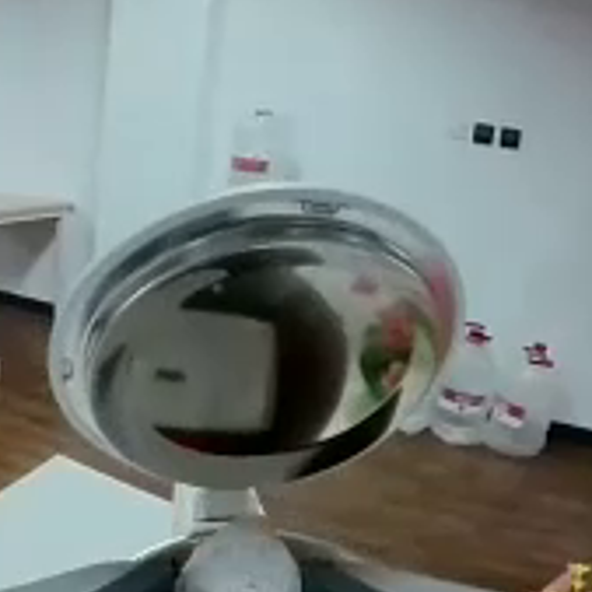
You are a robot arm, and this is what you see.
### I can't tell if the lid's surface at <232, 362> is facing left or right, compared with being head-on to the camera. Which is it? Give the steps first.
Normal (right, down, forward): (0.22, 0.59, -0.78)
Result: right

